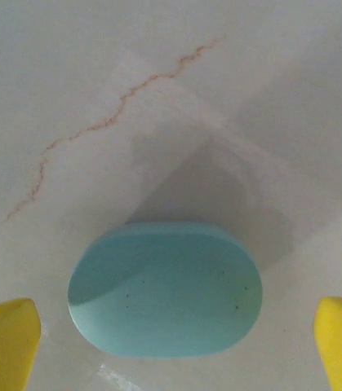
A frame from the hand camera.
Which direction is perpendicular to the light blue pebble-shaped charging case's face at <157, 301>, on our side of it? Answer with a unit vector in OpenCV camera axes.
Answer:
[0.01, 0.17, -0.99]
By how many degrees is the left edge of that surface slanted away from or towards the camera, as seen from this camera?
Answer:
2° away
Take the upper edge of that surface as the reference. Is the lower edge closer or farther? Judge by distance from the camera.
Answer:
farther
